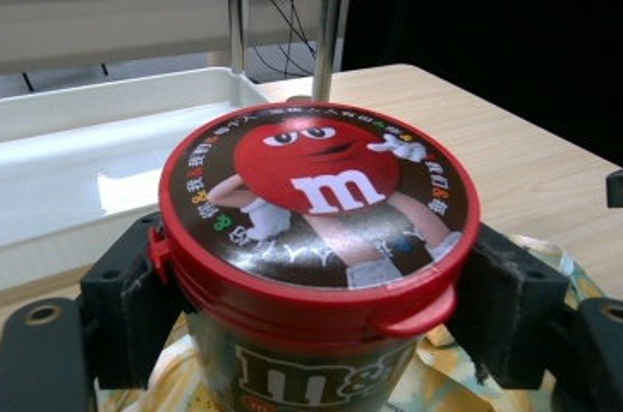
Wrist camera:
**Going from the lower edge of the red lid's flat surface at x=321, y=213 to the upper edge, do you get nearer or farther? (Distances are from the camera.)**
farther

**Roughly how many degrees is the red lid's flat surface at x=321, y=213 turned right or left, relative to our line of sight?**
8° right

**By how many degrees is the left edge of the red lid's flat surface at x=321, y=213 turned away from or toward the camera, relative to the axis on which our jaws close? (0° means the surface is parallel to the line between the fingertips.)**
1° toward

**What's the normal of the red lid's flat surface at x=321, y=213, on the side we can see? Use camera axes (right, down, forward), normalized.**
[0.08, -0.75, -0.66]

